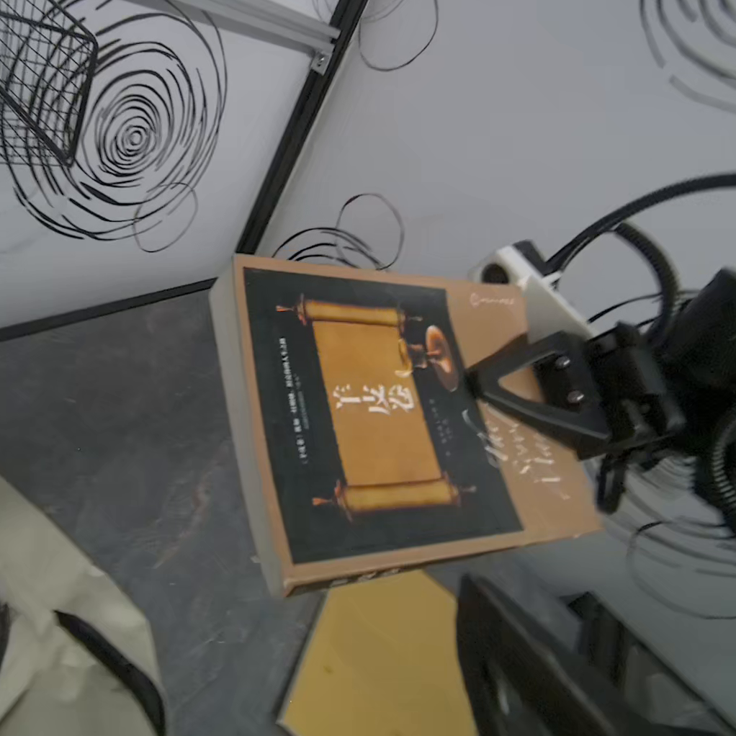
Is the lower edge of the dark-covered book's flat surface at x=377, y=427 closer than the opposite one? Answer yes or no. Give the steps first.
Normal (right, down, forward): (0.56, -0.39, -0.73)
Result: yes
